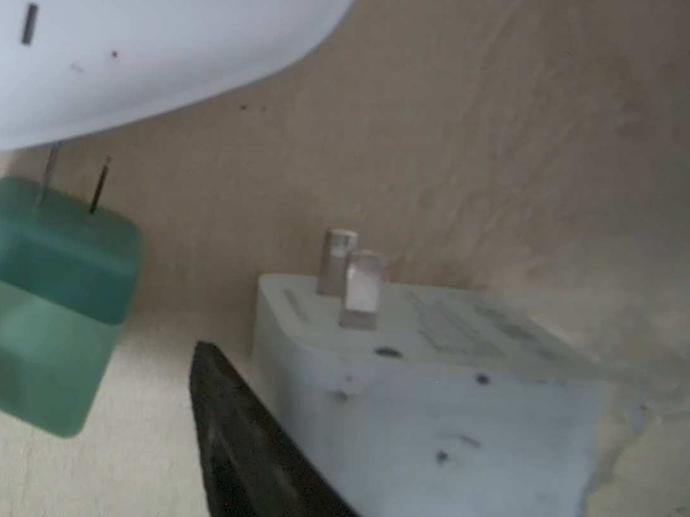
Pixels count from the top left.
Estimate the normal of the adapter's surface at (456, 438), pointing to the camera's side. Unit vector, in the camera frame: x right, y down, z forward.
x=0.37, y=0.35, z=-0.86

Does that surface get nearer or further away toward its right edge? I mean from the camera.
further away

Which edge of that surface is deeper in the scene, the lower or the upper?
the lower edge

